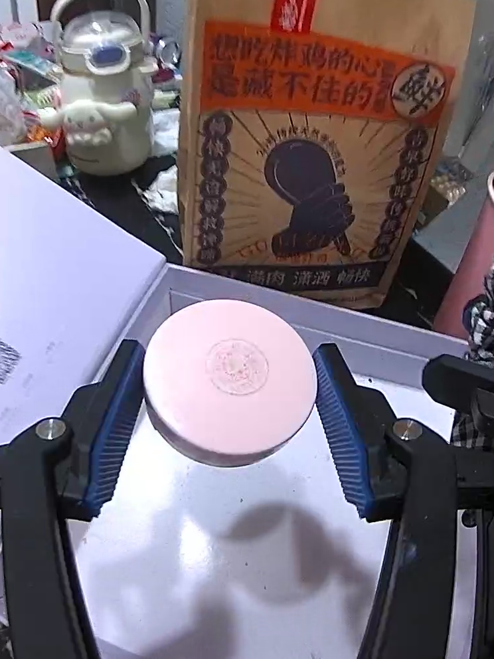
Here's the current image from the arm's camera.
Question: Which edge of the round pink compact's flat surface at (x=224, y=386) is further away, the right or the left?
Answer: right

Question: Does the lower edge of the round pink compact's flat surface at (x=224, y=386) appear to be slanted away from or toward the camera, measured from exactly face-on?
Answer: toward

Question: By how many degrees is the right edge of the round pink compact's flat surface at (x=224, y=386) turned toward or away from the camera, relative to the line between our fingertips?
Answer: 7 degrees away

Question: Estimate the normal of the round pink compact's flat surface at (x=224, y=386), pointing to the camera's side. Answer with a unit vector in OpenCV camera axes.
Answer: x=0.17, y=-0.51, z=-0.84

